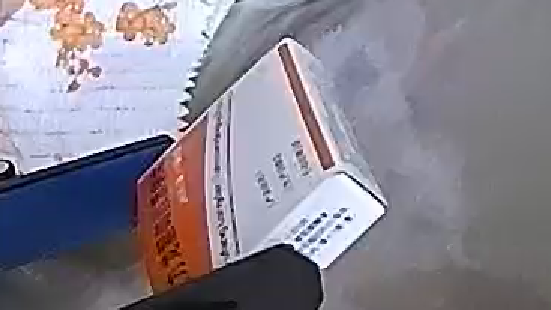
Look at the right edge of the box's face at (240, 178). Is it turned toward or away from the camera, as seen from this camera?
Toward.

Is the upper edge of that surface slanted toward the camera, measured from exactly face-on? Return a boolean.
False

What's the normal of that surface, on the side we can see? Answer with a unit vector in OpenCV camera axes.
[-0.62, -0.54, -0.56]

